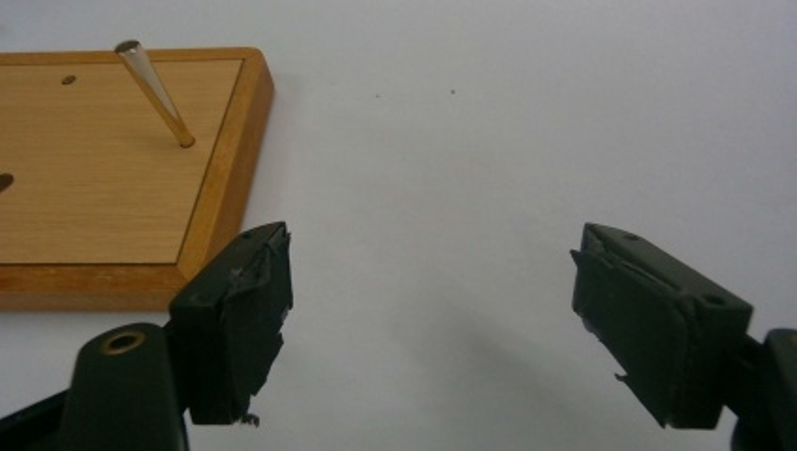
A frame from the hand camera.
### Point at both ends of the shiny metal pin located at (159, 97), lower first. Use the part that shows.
(189, 147) and (125, 41)

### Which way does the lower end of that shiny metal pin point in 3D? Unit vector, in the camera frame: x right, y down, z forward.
(0.05, 0.59, 0.80)

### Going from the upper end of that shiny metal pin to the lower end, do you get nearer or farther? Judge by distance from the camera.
farther

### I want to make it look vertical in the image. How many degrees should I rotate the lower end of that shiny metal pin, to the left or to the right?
turn it 31 deg left

